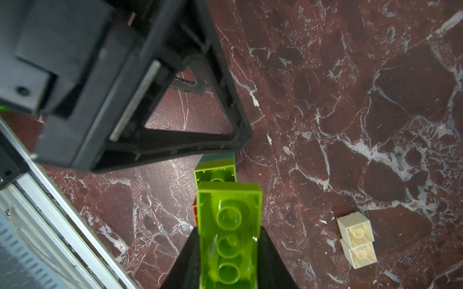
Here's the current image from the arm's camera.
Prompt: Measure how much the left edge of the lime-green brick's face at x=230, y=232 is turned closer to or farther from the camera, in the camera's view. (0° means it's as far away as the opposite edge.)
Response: farther from the camera by 2°

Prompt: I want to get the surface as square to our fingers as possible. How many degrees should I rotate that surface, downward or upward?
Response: turn it downward by 23°

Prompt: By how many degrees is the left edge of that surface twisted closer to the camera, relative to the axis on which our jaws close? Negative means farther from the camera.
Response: -2

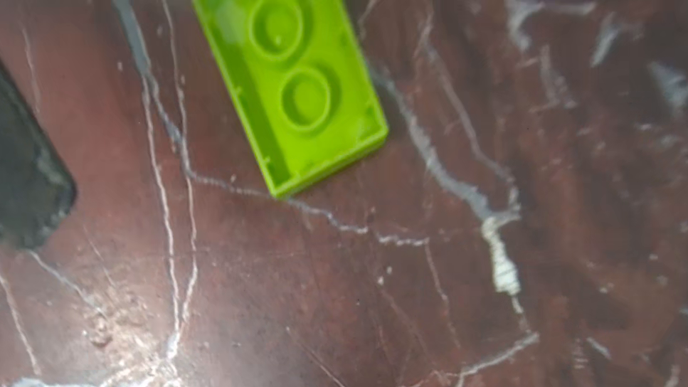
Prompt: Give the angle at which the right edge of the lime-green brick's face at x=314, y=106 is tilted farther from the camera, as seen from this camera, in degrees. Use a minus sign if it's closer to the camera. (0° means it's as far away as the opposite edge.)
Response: -5

